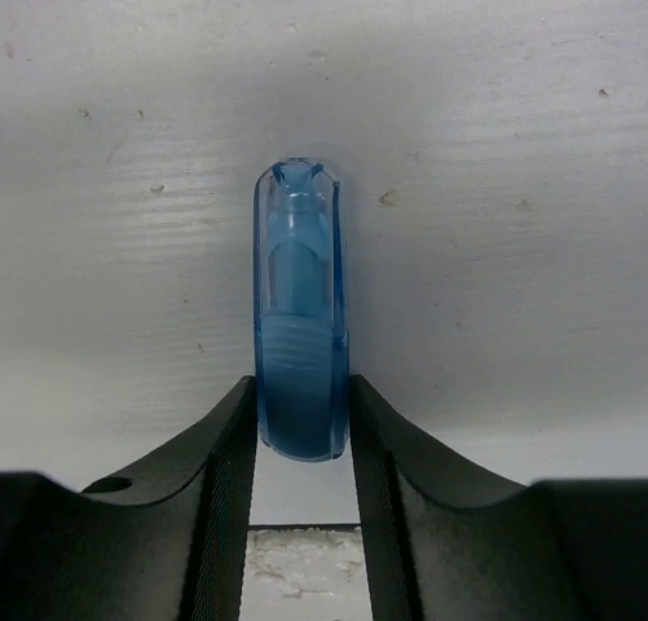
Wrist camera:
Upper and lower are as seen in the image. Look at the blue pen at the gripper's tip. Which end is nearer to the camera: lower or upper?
the upper end

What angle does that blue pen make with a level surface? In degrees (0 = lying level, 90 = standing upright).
8 deg

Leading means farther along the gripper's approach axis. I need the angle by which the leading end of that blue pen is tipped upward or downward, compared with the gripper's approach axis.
59 deg upward

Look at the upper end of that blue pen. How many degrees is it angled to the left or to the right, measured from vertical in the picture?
2 deg to the left

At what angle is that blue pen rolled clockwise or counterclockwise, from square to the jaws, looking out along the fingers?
1 deg counterclockwise

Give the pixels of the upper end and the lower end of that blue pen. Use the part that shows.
(x=297, y=159) and (x=305, y=461)

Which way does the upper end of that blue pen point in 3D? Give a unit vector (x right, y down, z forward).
x=-0.01, y=-0.95, z=-0.32

